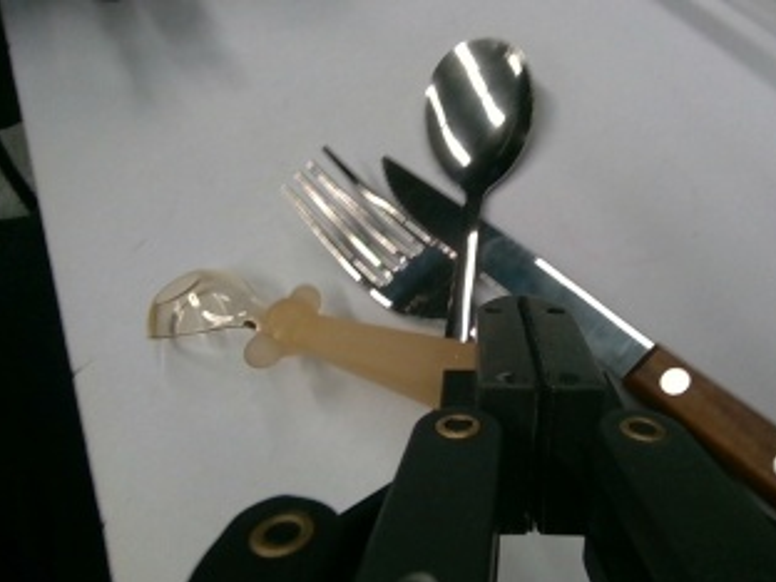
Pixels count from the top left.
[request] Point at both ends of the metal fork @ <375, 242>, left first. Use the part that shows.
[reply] <293, 175> and <453, 305>
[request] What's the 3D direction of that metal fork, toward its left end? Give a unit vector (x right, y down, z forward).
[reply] [-0.61, -0.54, 0.58]
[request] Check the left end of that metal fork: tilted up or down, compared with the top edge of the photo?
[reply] up
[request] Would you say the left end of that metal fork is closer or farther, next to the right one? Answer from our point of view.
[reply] farther
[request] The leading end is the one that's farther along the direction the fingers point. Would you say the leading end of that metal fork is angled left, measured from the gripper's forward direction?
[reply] yes
